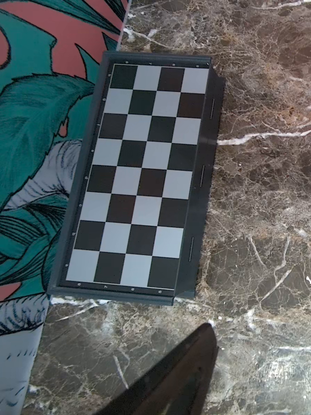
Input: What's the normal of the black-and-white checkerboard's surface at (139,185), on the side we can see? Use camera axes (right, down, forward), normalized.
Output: x=-0.60, y=-0.15, z=-0.78
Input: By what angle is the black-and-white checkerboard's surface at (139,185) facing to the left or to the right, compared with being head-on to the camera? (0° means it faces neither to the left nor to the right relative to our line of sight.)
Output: Left by 40 deg.
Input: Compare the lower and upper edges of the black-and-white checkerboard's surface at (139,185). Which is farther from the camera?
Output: Upper.
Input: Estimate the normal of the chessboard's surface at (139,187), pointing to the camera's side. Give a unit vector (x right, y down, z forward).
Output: x=-0.60, y=-0.15, z=-0.79
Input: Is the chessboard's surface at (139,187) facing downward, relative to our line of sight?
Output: No.
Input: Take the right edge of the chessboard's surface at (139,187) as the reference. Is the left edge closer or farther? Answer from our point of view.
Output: Farther.
